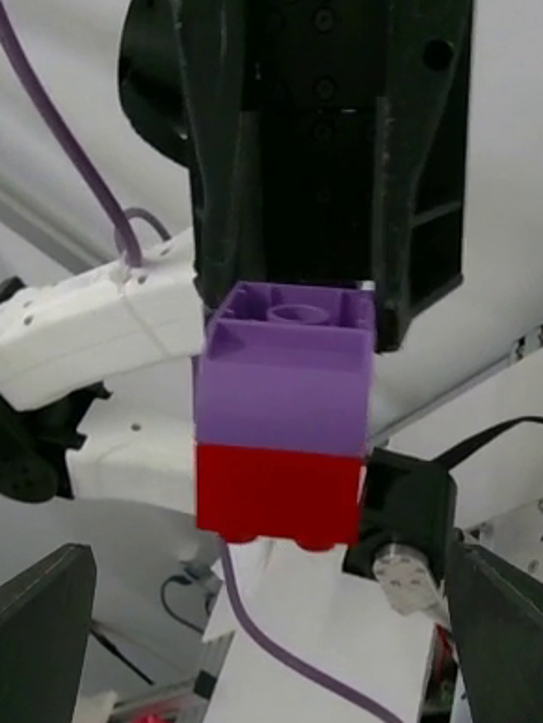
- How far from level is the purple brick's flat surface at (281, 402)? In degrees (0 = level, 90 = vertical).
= 74°
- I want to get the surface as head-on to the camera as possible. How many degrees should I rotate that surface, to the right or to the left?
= Turn it right by 6°
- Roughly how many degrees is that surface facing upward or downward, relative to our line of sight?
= Down by 7°
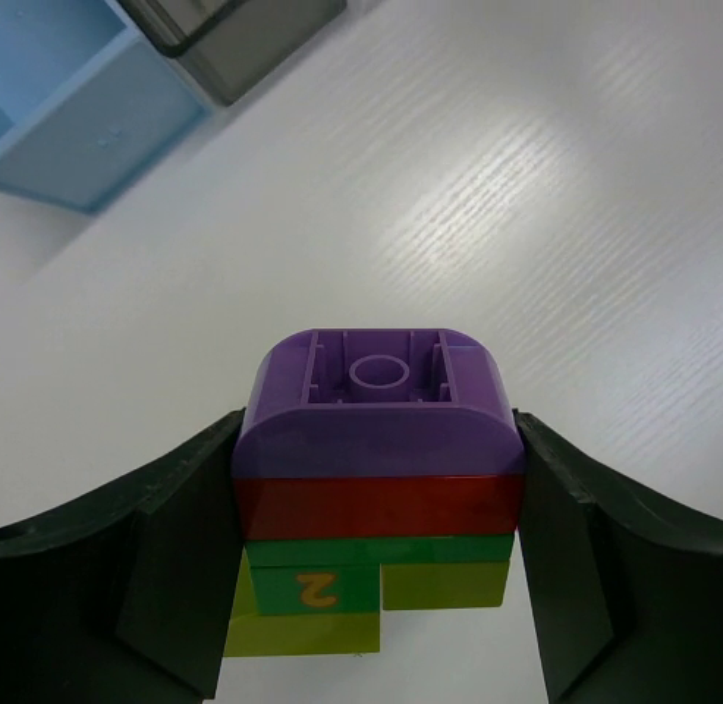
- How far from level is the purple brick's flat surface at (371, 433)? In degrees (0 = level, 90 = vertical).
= 20°
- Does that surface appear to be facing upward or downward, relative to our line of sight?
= Down
